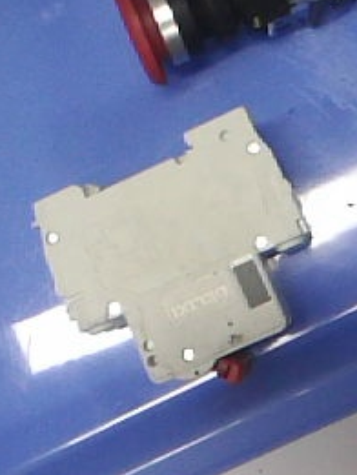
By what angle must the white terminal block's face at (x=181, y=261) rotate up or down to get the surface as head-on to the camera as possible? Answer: 0 deg.
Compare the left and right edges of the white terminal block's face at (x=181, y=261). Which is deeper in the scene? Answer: Left.
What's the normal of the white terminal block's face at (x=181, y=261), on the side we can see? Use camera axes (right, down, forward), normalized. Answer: [-0.18, -0.03, -0.98]
